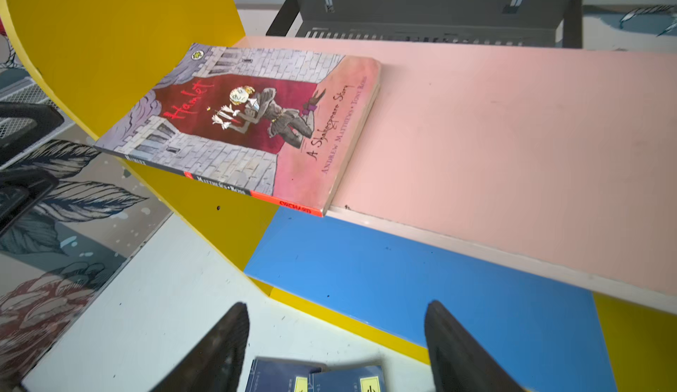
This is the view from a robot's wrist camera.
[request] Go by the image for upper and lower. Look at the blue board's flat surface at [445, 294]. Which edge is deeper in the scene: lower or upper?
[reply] upper
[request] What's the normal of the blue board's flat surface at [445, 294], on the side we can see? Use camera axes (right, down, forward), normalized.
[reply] (-0.12, -0.58, -0.81)
